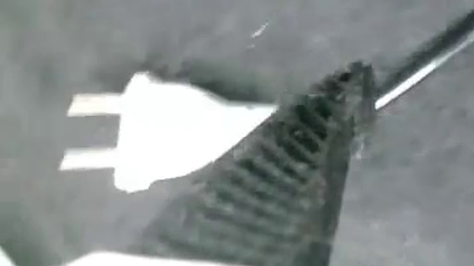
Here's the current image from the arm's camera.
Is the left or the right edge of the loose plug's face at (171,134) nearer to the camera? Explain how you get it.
Normal (right, down, forward): x=-0.33, y=0.62, z=-0.71
Result: Right.

